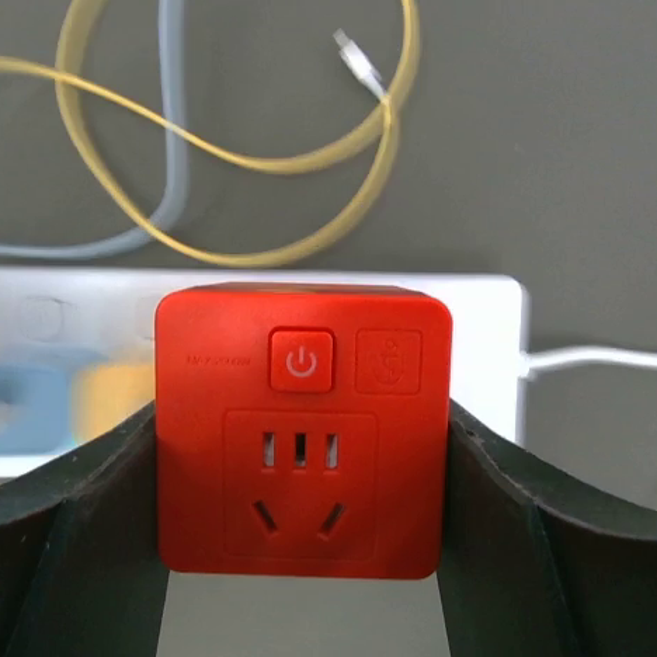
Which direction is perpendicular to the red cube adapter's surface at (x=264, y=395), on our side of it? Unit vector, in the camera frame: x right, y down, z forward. (0.04, 0.11, -0.99)
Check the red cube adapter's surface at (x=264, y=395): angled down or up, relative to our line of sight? Down.
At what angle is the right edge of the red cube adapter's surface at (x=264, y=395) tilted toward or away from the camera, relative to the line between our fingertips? 1° away from the camera.
